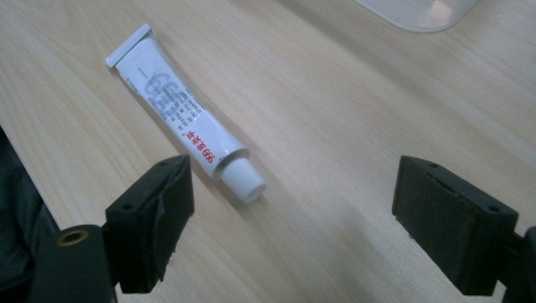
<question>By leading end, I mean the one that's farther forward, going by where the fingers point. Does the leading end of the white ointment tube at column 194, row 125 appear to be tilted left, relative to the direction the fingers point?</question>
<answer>Yes.</answer>
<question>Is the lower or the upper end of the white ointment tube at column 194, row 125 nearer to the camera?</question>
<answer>Lower.</answer>
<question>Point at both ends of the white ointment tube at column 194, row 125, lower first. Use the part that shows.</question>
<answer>column 257, row 197 and column 120, row 41</answer>
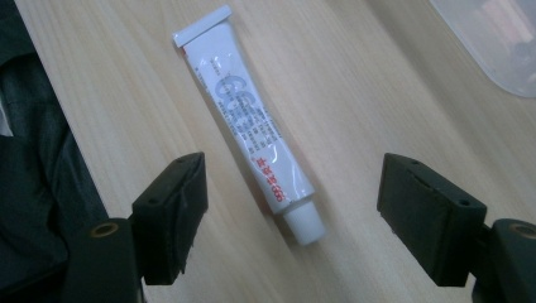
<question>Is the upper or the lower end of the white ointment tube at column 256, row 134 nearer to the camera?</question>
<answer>Lower.</answer>
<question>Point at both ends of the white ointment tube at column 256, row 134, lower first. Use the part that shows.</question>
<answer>column 312, row 242 and column 196, row 20</answer>
